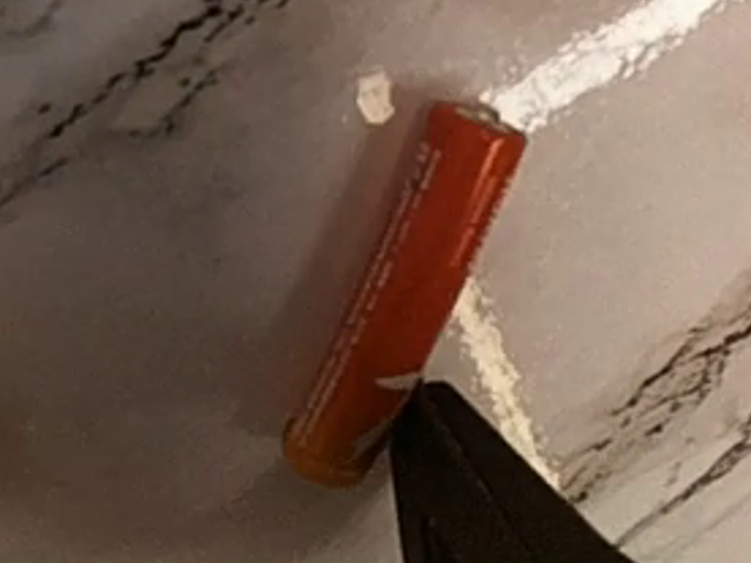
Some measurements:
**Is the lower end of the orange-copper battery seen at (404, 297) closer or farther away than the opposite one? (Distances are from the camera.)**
farther away

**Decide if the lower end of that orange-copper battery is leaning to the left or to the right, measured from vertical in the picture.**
left

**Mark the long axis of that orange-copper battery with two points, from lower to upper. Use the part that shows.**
(313, 480) and (485, 108)

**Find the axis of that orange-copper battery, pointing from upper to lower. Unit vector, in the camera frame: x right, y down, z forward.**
[-0.37, 0.85, 0.36]

